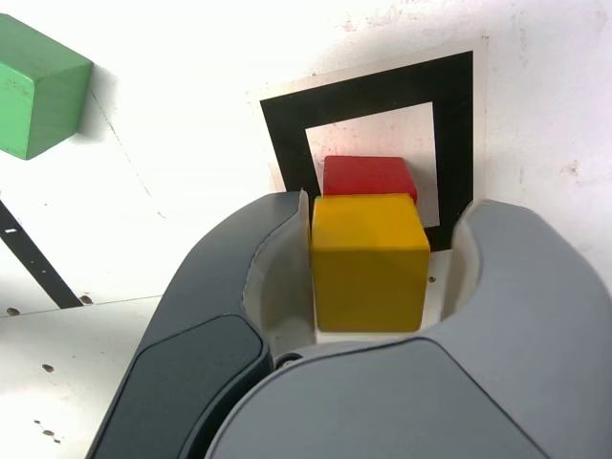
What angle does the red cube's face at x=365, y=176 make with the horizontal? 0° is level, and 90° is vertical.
90 degrees
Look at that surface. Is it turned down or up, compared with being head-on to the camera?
up
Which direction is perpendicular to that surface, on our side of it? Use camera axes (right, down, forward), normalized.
[-0.02, -0.83, -0.55]
